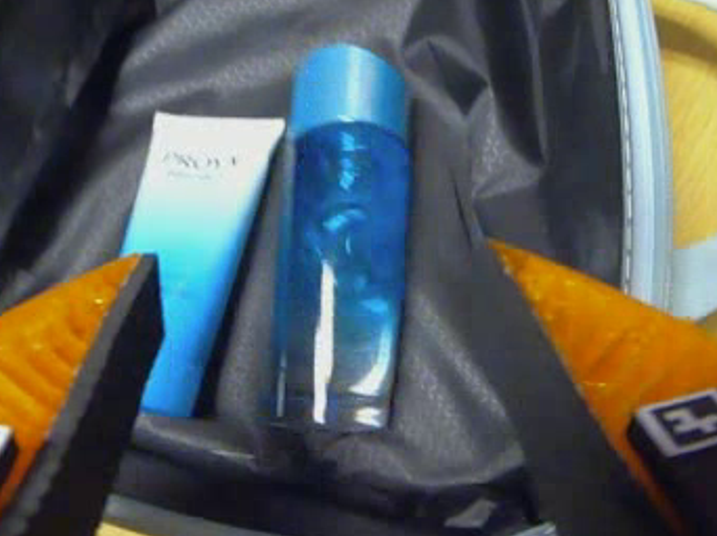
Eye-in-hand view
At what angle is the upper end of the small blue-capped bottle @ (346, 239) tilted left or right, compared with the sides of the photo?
5 deg right.
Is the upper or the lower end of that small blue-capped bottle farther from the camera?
The upper end.
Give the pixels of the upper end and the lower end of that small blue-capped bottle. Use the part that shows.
(360, 45) and (328, 430)
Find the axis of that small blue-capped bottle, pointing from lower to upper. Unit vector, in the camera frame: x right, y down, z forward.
[0.06, -0.98, 0.17]
